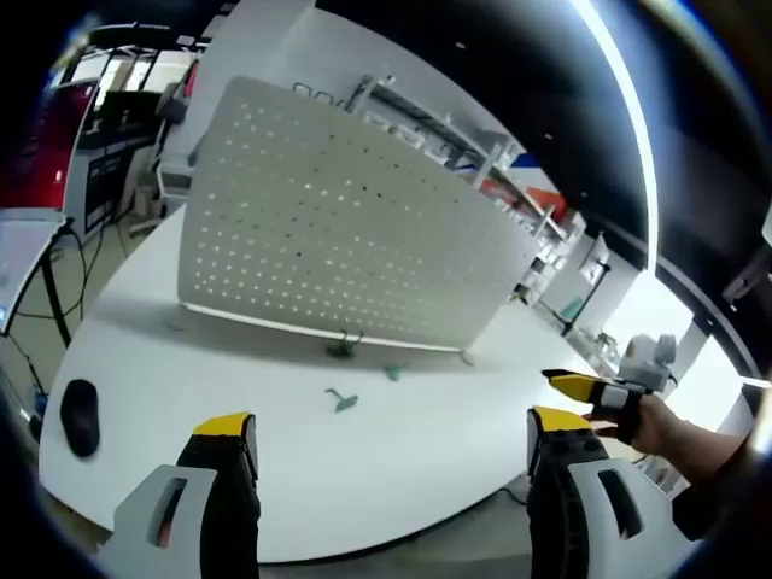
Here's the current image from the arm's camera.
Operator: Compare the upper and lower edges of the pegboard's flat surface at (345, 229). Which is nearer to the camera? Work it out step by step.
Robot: Normal (right, down, forward): [0.33, 0.56, -0.76]
Result: The upper edge.
